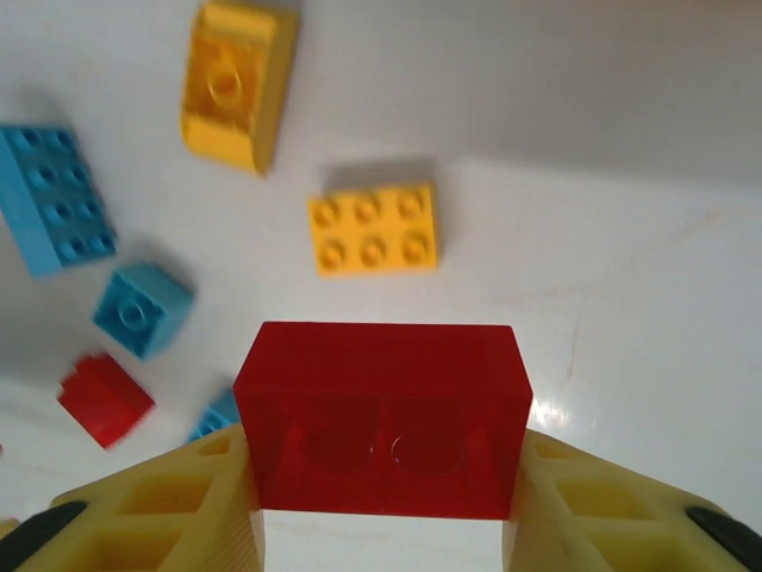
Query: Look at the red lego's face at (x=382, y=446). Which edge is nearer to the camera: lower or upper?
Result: upper
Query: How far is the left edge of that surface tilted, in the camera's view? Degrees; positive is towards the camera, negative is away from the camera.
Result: -4
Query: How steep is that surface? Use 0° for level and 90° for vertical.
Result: 14 deg
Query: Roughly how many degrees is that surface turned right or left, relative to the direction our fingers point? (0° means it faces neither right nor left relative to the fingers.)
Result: left by 3 deg
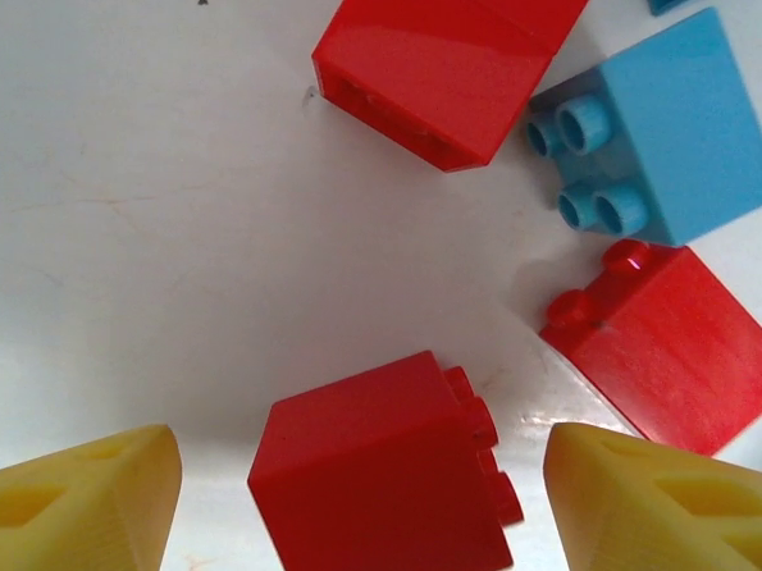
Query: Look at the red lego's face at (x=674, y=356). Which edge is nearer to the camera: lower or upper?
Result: upper
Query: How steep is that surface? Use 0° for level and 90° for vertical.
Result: 1 deg
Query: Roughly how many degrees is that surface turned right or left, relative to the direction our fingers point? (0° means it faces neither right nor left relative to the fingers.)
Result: right by 2 deg
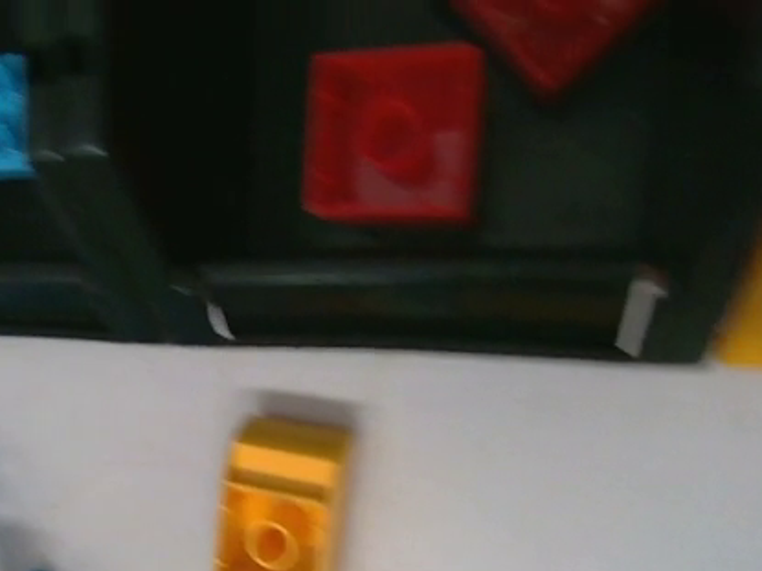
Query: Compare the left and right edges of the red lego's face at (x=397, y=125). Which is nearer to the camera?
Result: right
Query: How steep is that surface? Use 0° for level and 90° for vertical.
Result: 4 deg
